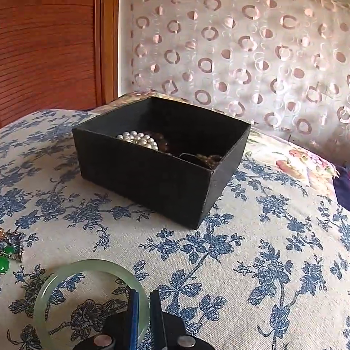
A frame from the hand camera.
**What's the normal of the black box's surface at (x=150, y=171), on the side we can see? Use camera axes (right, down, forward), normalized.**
[-0.48, 0.46, -0.75]

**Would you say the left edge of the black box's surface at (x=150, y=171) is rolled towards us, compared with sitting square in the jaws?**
Nope

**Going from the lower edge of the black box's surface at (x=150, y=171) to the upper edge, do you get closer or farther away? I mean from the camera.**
Closer

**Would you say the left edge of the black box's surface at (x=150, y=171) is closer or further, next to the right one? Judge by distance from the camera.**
Further

